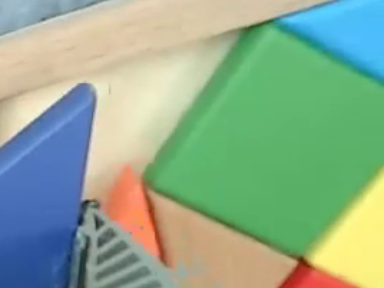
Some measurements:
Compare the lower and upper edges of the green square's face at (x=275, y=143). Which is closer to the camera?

upper

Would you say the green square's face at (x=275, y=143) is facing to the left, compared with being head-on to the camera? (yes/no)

no

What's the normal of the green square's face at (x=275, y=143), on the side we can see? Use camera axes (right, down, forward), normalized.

[0.28, 0.38, -0.88]

